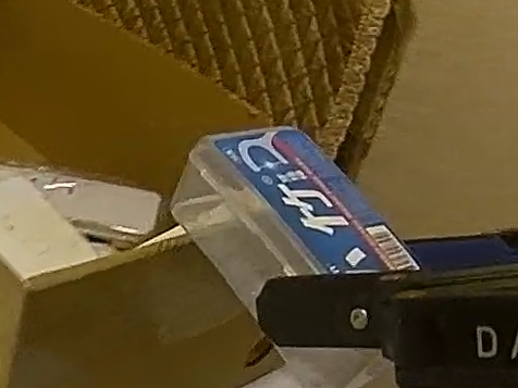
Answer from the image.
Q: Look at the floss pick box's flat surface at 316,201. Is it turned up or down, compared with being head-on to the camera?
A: up
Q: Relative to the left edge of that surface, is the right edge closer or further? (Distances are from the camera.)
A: further
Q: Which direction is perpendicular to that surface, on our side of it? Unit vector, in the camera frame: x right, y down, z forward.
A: x=0.44, y=-0.73, z=-0.52
